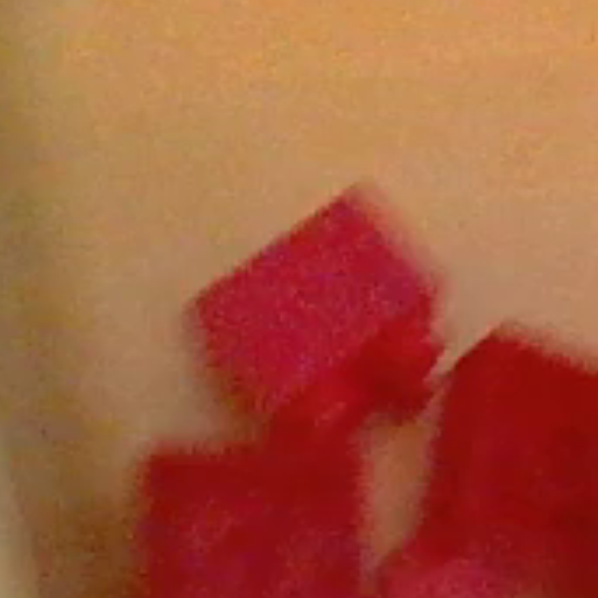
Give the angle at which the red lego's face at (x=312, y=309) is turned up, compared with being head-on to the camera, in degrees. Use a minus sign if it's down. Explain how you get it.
Normal (right, down, forward): [0.03, -0.38, -0.92]
Result: 22

